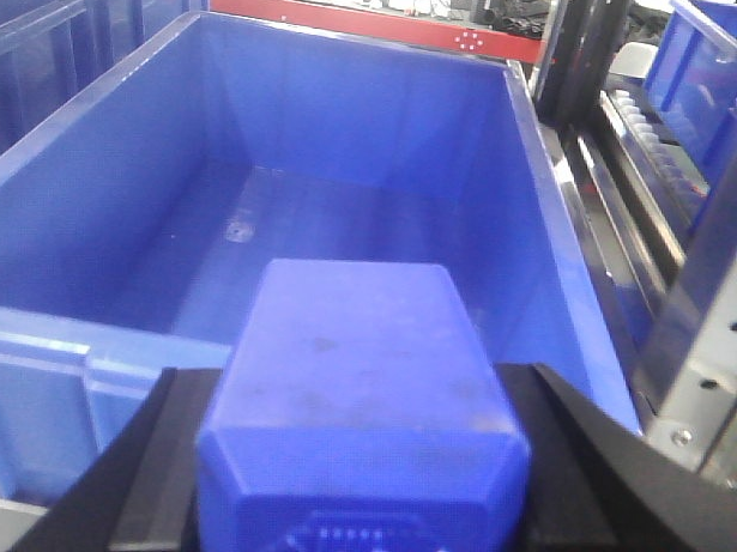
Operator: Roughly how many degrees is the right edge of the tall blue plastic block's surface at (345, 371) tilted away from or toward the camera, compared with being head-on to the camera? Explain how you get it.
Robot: Normal (right, down, forward): [0.05, -0.91, -0.42]
Result: 4 deg away.
